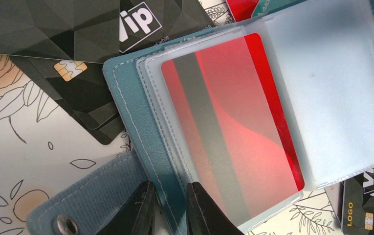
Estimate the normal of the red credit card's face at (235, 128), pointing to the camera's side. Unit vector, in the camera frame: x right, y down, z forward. x=0.34, y=0.01, z=-0.94
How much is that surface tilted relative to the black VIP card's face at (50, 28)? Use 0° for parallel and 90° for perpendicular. 7°
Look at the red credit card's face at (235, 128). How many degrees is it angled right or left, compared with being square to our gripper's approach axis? right by 17°
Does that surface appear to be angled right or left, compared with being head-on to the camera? right
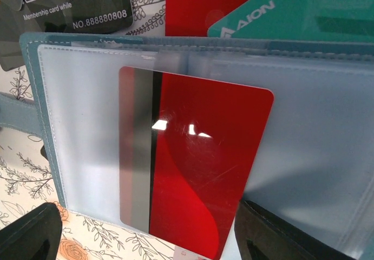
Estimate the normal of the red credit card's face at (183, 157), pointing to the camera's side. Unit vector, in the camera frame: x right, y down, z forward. x=-0.22, y=0.42, z=-0.88
